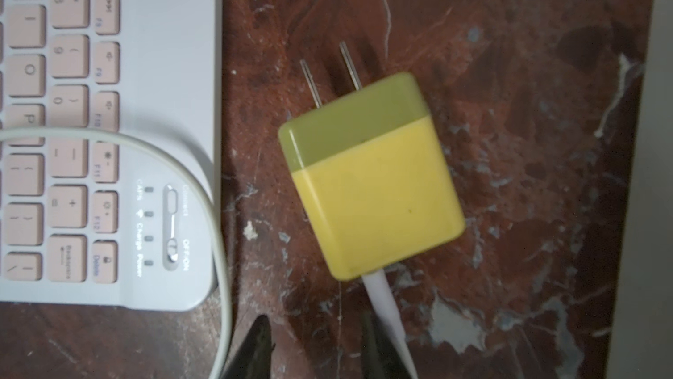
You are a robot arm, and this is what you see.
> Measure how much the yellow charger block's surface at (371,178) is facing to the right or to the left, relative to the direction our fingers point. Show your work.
Normal (right, down, forward): (0.00, 0.12, -0.99)
Fingers: (-0.06, -0.54, 0.84)
Result: 5° left
